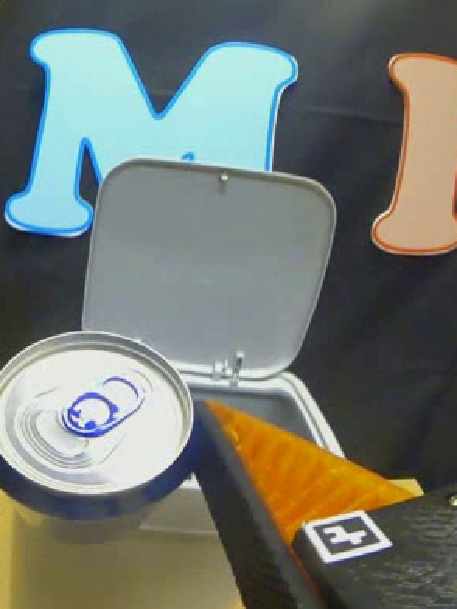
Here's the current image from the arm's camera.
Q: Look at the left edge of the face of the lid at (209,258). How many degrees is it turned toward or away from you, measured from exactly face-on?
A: toward me by 2 degrees
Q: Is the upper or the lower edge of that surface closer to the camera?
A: the upper edge
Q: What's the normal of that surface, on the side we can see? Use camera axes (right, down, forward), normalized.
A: x=0.06, y=0.44, z=-0.90
